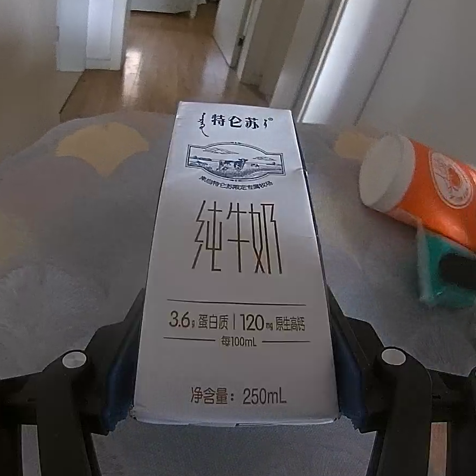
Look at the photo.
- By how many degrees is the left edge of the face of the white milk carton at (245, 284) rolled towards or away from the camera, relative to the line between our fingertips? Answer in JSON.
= {"direction": "towards", "degrees": 3}
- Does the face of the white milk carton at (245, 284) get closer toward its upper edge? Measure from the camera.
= no
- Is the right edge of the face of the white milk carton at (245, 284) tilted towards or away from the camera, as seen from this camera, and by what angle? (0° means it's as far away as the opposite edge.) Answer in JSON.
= {"direction": "away", "degrees": 6}
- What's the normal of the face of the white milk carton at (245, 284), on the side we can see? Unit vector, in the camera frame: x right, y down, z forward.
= [0.08, -0.54, -0.84]
